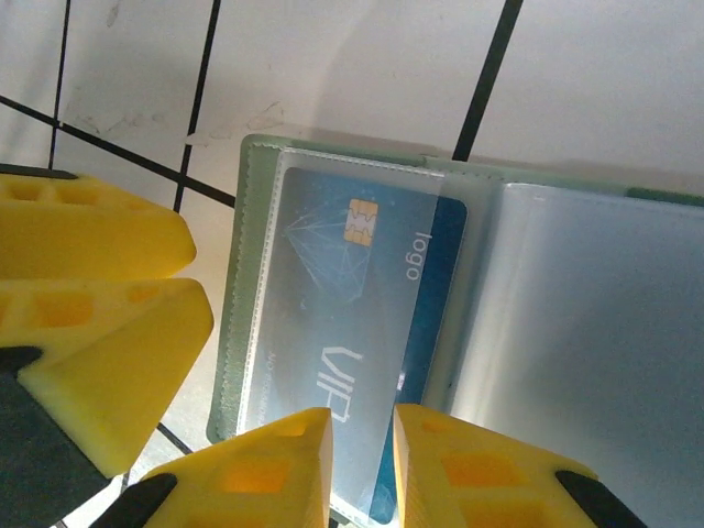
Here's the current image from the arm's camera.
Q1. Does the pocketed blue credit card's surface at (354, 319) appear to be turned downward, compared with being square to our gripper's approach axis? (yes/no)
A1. no

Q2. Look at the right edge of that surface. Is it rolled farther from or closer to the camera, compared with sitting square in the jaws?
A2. closer

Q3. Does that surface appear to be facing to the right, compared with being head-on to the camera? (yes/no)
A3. no

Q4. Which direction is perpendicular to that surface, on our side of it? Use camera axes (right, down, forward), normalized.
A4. (-0.56, 0.04, -0.82)

